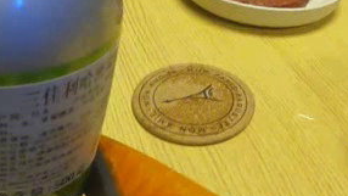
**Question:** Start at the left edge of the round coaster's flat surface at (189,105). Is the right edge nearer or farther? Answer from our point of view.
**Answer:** farther

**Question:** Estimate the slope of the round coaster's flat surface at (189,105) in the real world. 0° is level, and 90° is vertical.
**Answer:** 1°

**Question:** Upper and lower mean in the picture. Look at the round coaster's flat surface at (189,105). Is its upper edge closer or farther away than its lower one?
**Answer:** farther away

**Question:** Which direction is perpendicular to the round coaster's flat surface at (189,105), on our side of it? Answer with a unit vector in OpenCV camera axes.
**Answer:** x=0.15, y=-0.68, z=-0.71

